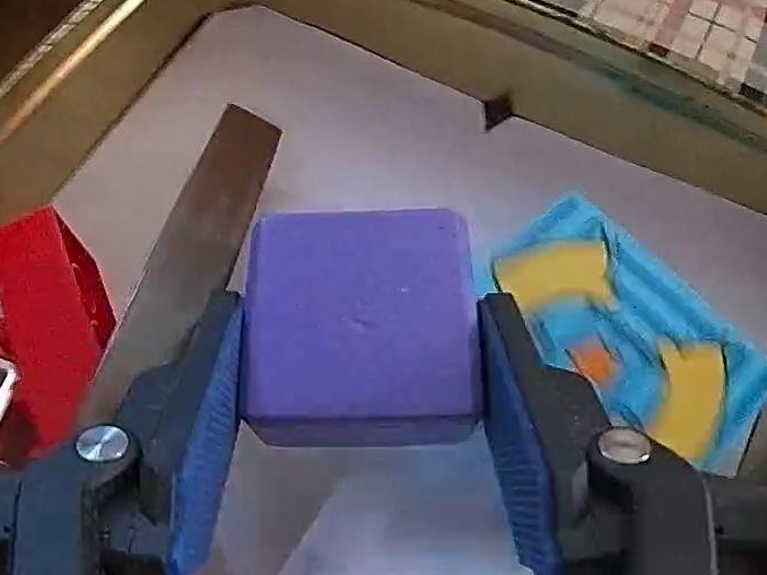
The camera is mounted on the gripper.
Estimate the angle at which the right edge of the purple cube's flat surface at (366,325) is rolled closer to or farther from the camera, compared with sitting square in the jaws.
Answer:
closer by 5°
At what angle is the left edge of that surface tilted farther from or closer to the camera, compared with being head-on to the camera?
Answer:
farther by 4°
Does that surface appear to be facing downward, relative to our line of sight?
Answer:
no
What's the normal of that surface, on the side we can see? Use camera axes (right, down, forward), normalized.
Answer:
[-0.05, -0.41, -0.91]
